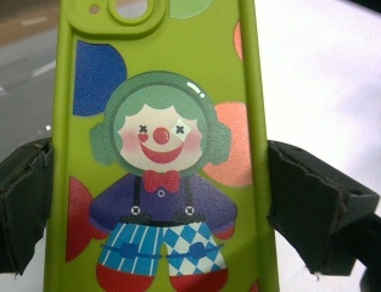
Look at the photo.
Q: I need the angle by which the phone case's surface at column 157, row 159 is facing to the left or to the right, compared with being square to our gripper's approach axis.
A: 0 deg
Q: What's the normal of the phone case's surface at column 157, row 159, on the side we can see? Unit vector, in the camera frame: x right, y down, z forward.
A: x=0.21, y=-0.19, z=-0.96
